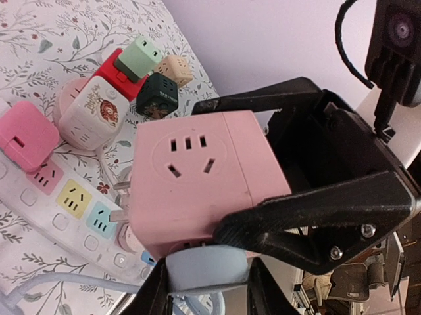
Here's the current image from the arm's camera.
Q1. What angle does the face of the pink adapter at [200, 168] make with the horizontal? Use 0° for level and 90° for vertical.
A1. 55°

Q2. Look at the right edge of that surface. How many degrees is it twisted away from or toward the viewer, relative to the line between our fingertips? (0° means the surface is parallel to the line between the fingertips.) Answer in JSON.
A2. {"direction": "toward", "degrees": 2}

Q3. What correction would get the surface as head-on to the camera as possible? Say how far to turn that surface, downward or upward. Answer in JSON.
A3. {"turn": "down", "degrees": 41}

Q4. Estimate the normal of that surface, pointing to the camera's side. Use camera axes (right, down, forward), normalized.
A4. (-0.03, -0.70, -0.72)

